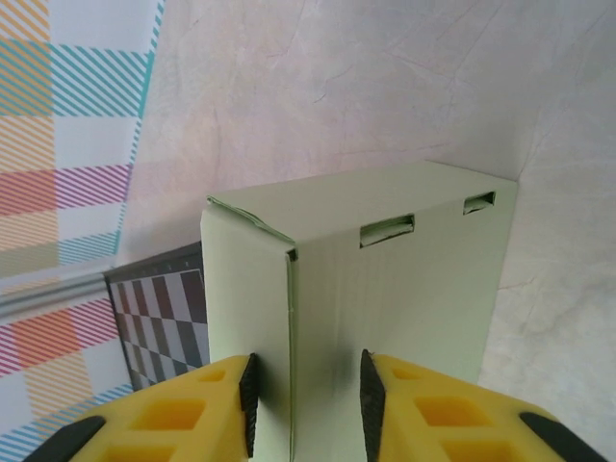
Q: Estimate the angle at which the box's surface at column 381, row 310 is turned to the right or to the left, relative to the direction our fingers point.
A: to the right by 40°
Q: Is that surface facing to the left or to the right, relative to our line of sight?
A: to the right
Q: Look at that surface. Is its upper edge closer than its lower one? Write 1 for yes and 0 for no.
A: 1
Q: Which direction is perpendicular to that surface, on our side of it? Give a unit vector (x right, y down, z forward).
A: [0.65, 0.26, -0.72]
